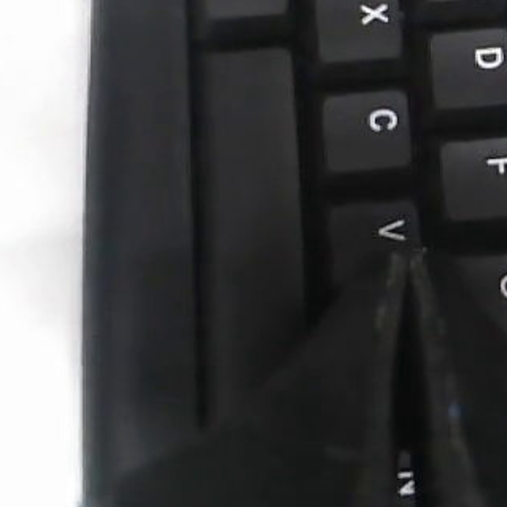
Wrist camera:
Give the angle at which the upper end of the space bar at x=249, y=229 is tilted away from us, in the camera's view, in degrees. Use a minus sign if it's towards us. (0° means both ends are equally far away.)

5

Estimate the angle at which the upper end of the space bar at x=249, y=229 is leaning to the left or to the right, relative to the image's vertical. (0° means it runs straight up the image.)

1° left.

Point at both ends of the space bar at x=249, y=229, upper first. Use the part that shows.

x=245, y=49 and x=252, y=422

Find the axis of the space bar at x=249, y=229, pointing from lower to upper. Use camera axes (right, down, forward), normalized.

[-0.03, -1.00, 0.05]

